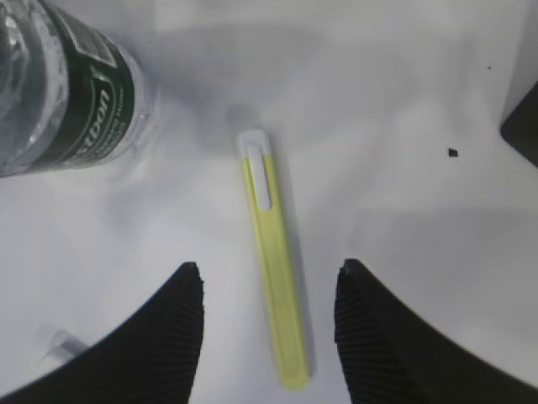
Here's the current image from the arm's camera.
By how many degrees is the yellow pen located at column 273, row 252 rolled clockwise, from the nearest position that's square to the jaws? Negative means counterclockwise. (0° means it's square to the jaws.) -10
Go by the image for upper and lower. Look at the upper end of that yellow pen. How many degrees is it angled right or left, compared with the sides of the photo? Left by 10 degrees
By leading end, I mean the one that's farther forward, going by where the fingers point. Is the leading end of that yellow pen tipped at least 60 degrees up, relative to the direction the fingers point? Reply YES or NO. YES
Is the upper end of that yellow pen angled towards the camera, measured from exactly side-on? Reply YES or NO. YES
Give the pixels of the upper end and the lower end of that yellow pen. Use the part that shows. column 251, row 130 and column 298, row 388
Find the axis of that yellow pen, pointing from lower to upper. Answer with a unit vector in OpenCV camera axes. [-0.17, -0.97, -0.18]
